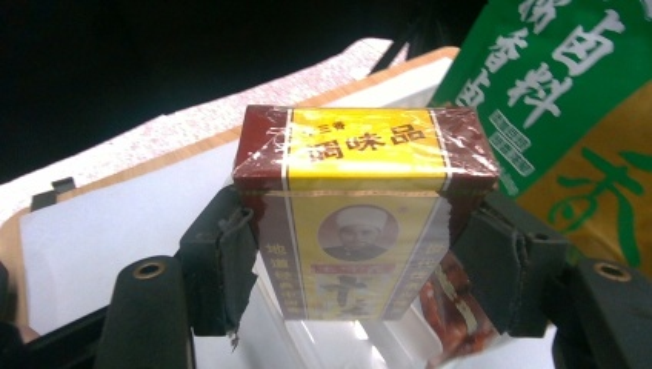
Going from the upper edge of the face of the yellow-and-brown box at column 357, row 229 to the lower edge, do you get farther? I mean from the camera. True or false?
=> true
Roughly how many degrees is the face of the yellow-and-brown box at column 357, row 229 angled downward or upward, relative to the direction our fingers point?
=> 32 degrees down
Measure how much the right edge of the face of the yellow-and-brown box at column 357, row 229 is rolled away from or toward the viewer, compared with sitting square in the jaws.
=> 0 degrees
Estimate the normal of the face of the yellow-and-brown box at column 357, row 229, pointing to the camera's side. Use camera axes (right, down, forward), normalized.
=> x=0.00, y=0.76, z=-0.65
